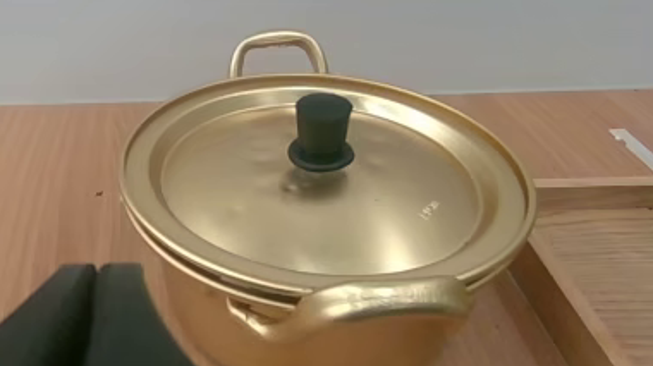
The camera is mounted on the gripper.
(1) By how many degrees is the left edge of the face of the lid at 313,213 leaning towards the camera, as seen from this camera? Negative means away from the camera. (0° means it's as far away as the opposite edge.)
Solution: 8
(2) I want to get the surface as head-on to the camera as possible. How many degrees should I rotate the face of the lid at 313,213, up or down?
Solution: Turn it 53 degrees down
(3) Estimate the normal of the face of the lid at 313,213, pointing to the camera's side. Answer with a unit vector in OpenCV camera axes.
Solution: x=0.09, y=-0.83, z=-0.56
